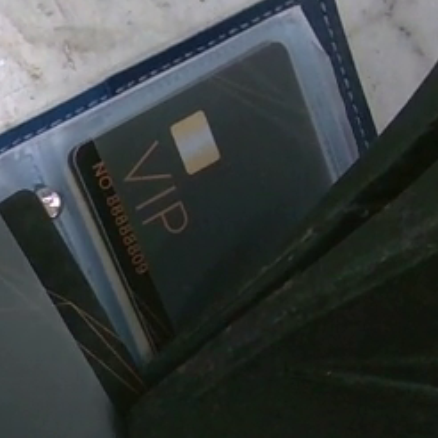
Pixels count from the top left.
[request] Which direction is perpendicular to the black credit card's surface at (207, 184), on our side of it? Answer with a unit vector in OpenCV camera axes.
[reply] [0.53, -0.14, -0.84]
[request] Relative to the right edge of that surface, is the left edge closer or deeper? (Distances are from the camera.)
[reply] closer
